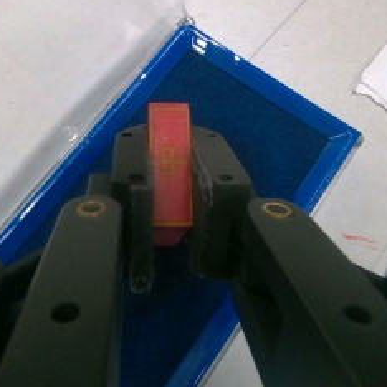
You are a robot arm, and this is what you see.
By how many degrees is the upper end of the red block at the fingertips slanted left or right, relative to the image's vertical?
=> Left by 4 deg.
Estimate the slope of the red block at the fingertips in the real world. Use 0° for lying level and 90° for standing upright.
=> 3 deg.
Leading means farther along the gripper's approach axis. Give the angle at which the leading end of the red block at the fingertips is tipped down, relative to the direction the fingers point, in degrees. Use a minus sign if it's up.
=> -61
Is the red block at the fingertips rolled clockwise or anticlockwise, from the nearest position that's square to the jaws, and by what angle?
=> Anticlockwise by 3 deg.
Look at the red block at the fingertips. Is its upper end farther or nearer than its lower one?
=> Farther.
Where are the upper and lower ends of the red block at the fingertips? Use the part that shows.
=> (x=167, y=102) and (x=177, y=245)
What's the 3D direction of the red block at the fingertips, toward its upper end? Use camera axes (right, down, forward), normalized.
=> x=-0.08, y=-0.98, z=0.19
